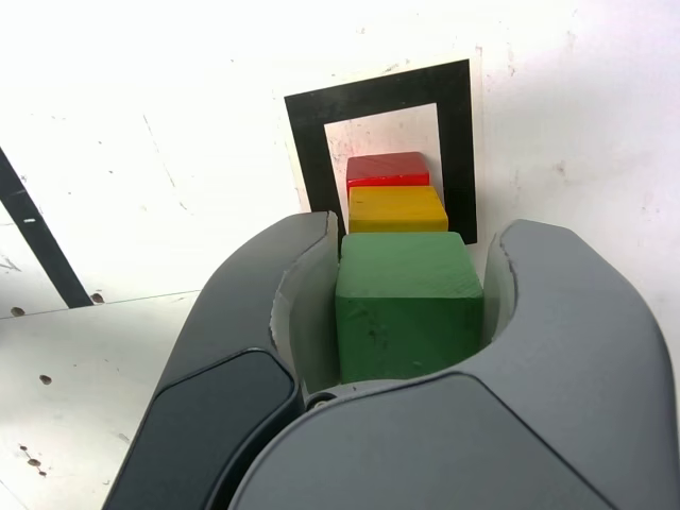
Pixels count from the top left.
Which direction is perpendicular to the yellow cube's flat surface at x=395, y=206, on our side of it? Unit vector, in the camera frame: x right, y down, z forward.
[-0.06, -0.85, -0.52]
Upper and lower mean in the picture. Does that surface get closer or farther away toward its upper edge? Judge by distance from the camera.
Farther away
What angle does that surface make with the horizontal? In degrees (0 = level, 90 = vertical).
87°
